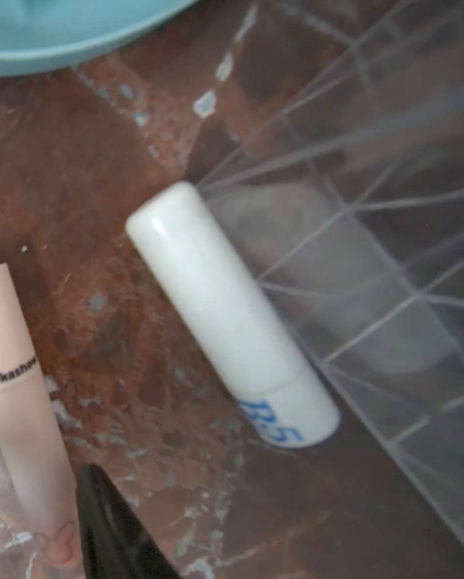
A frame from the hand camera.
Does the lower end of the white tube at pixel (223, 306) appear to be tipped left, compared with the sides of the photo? no
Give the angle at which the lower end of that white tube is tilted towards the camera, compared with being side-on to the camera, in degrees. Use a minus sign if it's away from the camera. -24
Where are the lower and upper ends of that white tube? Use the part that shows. (315, 443) and (151, 199)
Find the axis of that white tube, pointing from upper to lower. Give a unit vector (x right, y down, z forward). (0.48, 0.81, 0.35)
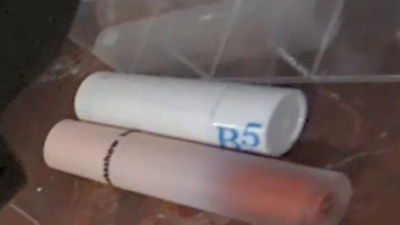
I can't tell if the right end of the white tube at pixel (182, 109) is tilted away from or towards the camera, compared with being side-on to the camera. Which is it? towards
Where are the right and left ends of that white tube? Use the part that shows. (303, 128) and (77, 92)
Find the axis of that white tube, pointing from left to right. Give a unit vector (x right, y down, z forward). (0.82, 0.20, -0.53)
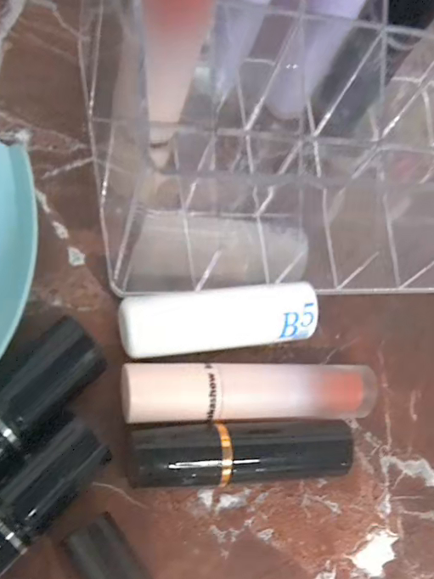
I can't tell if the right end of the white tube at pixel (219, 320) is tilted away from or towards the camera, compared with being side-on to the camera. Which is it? away
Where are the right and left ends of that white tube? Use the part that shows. (318, 308) and (120, 332)
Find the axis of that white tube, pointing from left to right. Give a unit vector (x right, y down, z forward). (0.94, -0.09, 0.33)
